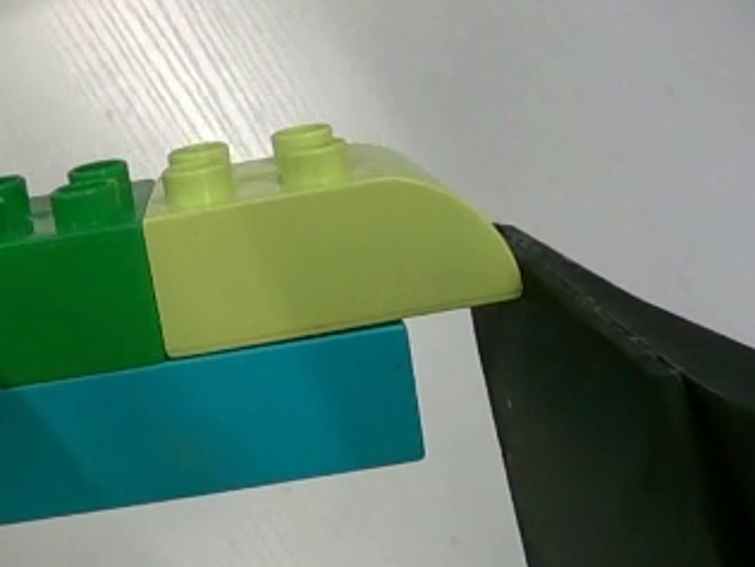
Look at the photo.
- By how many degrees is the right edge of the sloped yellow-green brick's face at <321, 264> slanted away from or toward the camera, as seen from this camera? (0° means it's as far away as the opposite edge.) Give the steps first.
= Normal (right, down, forward): x=0.19, y=0.29, z=-0.94
Result: Away from the camera by 8 degrees.
